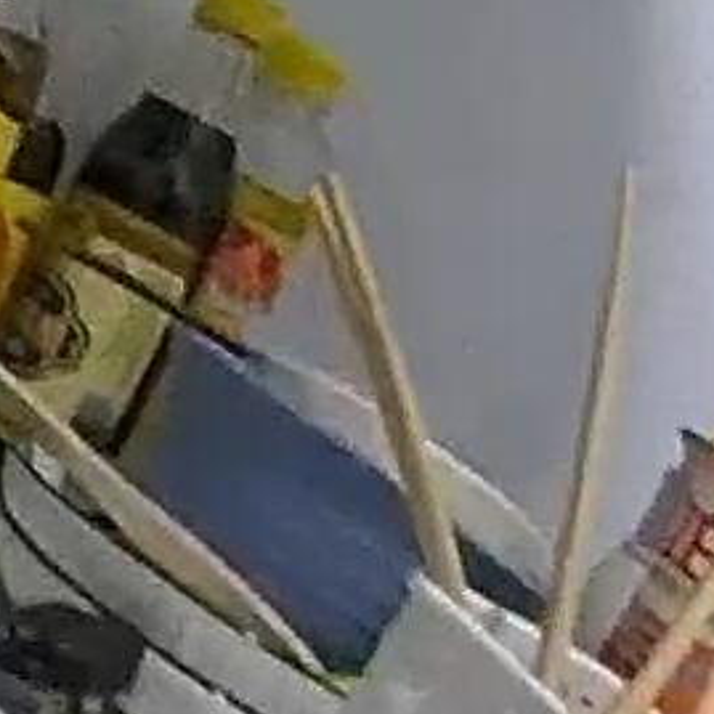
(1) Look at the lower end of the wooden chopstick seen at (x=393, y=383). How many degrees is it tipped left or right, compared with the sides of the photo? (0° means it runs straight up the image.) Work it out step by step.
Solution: Ends: lower (x=451, y=595); upper (x=321, y=176)
Result: right by 17°
